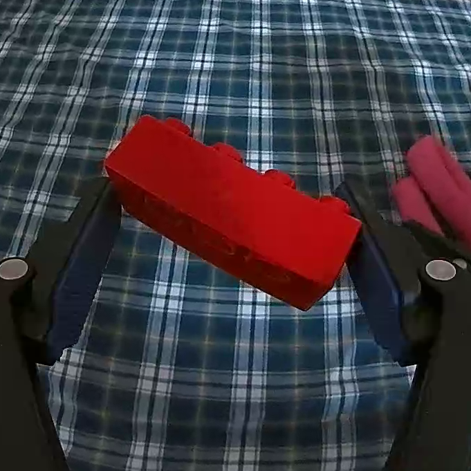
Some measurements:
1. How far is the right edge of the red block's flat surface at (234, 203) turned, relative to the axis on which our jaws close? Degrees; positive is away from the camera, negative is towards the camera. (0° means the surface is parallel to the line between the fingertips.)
0
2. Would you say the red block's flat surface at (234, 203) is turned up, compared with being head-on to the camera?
Yes
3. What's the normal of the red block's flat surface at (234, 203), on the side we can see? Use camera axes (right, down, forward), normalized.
x=0.03, y=-0.30, z=-0.95
